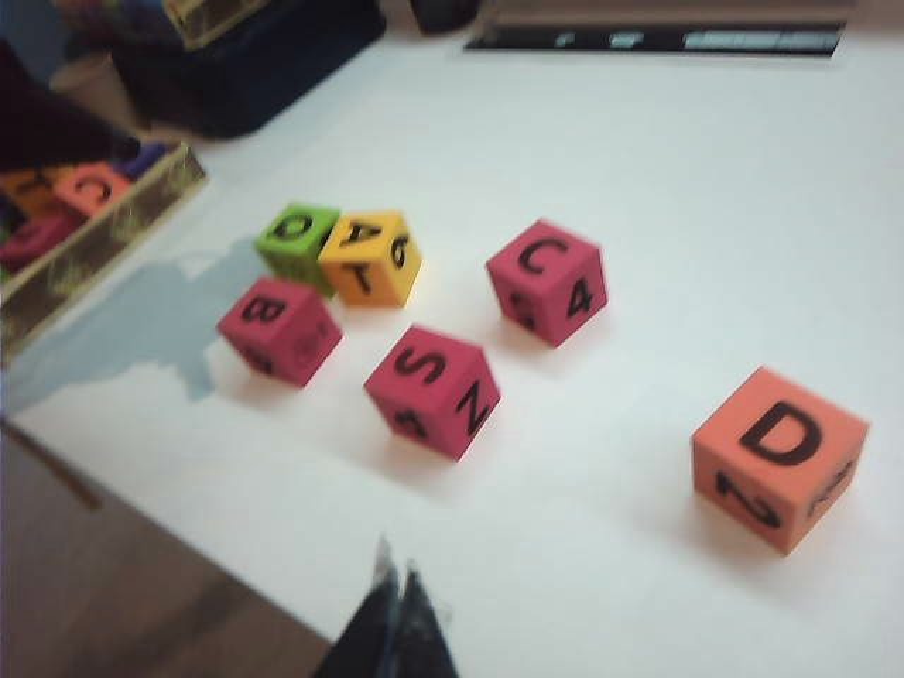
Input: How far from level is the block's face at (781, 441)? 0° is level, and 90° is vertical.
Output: 1 degree
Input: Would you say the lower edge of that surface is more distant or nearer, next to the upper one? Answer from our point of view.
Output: nearer
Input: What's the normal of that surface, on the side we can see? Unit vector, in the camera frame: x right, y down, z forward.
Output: [-0.28, -0.64, -0.71]
